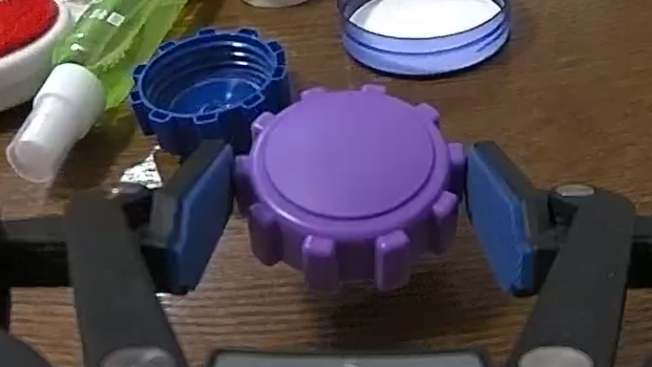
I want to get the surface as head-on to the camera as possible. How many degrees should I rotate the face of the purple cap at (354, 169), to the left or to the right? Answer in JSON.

{"turn": "right", "degrees": 1}

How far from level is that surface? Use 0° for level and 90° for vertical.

10°.

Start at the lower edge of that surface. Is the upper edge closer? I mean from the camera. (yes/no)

No.

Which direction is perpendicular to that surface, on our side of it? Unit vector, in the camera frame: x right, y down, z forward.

[-0.04, -0.62, -0.78]

